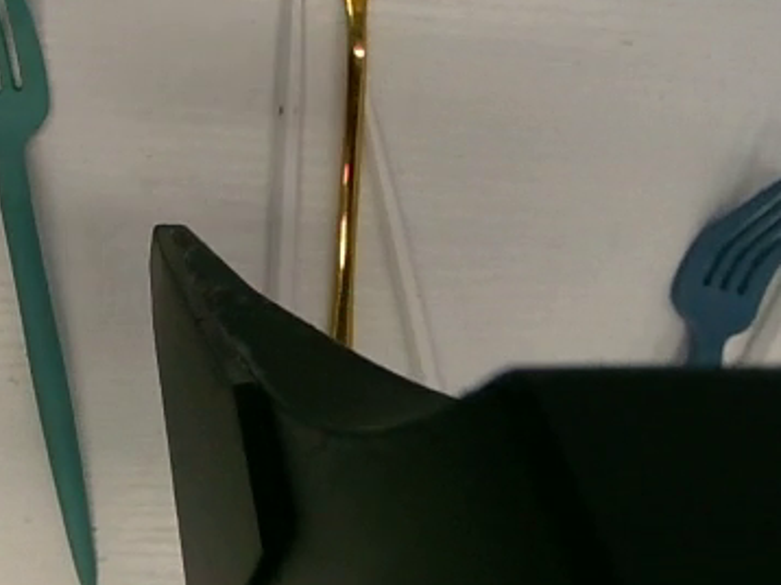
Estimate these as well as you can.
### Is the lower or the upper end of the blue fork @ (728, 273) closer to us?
the upper end

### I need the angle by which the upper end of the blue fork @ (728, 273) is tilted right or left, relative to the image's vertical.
23 degrees right

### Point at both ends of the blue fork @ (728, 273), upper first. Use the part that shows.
(767, 179) and (690, 365)

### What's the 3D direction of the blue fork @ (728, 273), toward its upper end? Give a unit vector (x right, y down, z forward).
(0.29, -0.91, -0.31)

